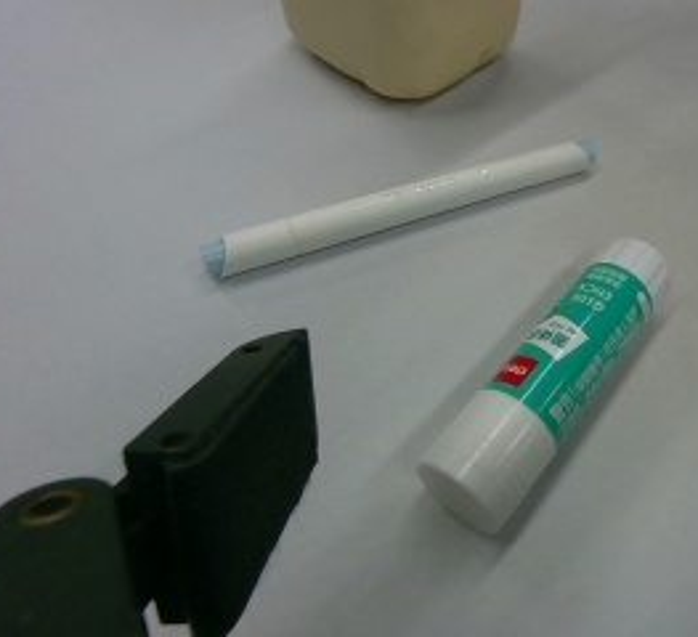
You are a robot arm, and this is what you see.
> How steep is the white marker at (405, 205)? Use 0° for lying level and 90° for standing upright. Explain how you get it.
Ends: right (595, 153); left (205, 261)
Axis, left to right (right, down, forward): x=0.94, y=-0.32, z=0.12
Up: x=-0.09, y=-0.56, z=-0.83
Result: 0°
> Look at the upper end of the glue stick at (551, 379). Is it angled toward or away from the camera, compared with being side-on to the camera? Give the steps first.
Ends: upper (651, 248); lower (449, 511)
Axis, lower to upper (right, down, forward): x=0.69, y=-0.65, z=0.33
Result: away from the camera
